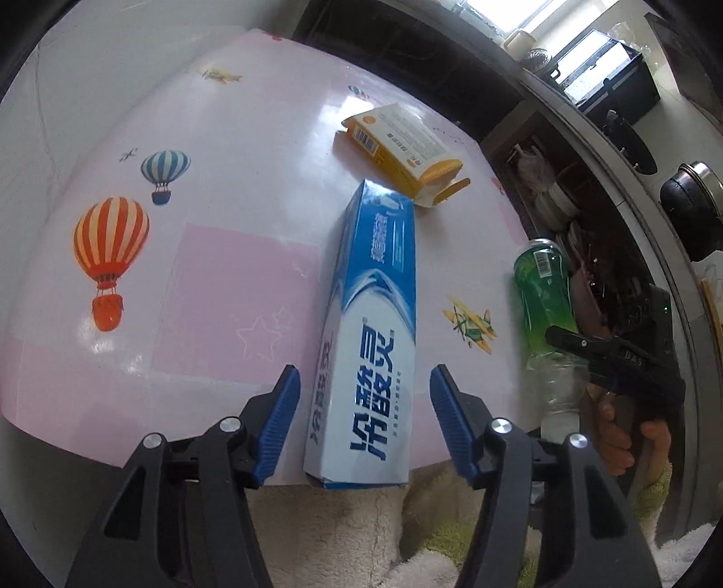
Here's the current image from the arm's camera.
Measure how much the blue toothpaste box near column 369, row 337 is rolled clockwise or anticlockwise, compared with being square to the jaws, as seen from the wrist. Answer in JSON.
{"direction": "clockwise", "degrees": 8}
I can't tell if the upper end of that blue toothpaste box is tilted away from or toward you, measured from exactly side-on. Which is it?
away
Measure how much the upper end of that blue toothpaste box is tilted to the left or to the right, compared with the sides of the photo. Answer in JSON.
{"direction": "right", "degrees": 6}
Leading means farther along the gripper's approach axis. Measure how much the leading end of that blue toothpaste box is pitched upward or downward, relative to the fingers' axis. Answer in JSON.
{"direction": "up", "degrees": 46}
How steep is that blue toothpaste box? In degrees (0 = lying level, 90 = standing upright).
1°
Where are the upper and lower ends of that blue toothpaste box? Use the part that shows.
column 384, row 181 and column 352, row 491
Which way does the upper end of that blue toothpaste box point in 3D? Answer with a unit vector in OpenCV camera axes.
(0.11, -0.85, 0.51)
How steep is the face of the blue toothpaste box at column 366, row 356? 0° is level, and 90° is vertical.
3°
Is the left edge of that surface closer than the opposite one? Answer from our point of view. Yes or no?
yes
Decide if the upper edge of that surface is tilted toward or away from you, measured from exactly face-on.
away
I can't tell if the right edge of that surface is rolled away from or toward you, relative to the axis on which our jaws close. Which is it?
away
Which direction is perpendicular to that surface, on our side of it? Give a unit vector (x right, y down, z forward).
(0.41, -0.43, -0.80)
